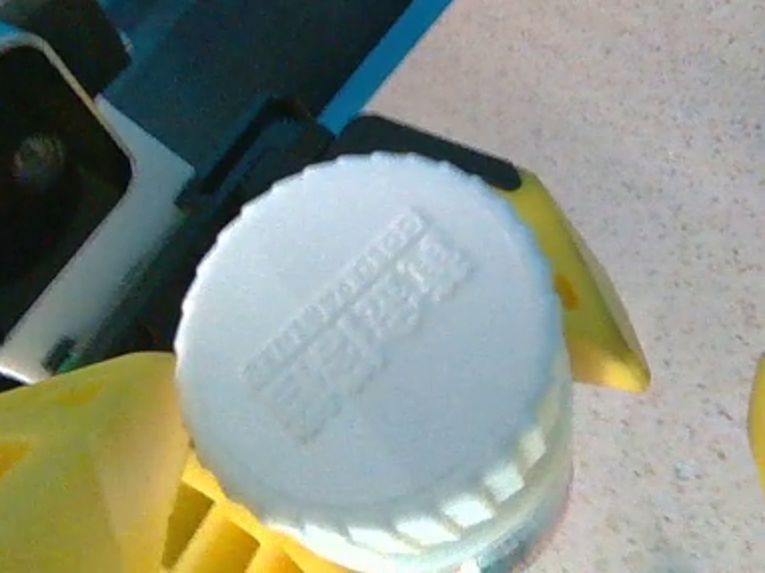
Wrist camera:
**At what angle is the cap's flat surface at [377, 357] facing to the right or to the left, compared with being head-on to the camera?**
left by 11 degrees

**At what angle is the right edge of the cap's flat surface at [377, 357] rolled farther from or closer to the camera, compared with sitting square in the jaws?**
closer by 4 degrees

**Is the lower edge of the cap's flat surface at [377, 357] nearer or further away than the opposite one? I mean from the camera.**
nearer

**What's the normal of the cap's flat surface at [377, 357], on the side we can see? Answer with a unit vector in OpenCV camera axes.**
(-0.17, -0.29, -0.94)

